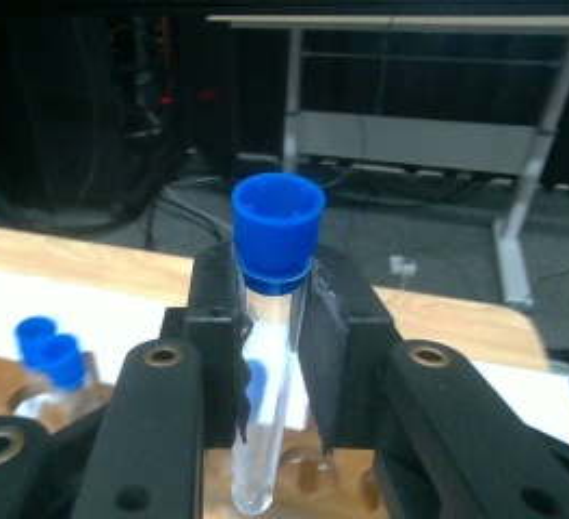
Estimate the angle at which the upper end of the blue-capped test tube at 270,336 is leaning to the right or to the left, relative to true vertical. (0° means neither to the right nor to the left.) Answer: 1 degree to the right
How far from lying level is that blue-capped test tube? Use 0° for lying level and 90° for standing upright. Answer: 88 degrees
